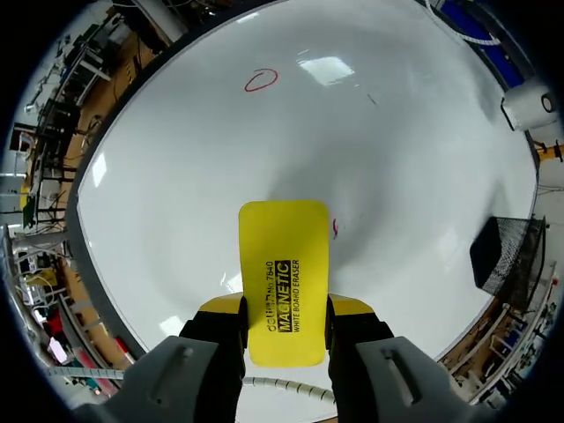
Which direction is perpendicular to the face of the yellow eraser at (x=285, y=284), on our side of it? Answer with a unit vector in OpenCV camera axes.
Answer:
x=-0.04, y=-0.09, z=-1.00
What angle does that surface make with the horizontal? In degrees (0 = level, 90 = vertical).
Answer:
7°.
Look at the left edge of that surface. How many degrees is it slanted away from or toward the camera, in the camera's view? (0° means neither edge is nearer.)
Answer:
2° away.
